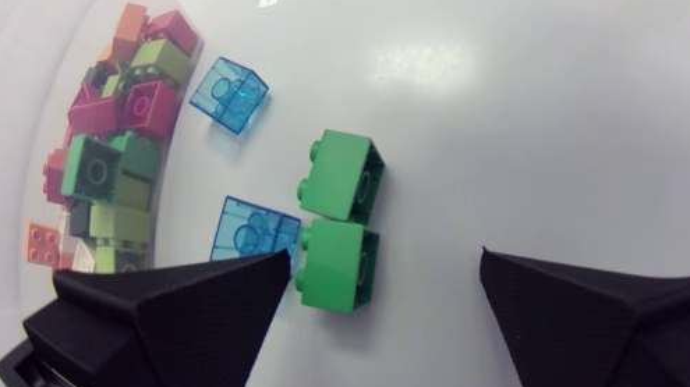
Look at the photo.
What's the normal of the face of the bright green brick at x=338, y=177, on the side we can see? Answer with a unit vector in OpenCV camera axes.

x=-0.26, y=-0.20, z=-0.95

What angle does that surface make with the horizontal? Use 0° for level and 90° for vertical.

1 degree.

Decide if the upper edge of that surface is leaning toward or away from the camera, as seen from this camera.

Away.

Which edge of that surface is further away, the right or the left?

Left.

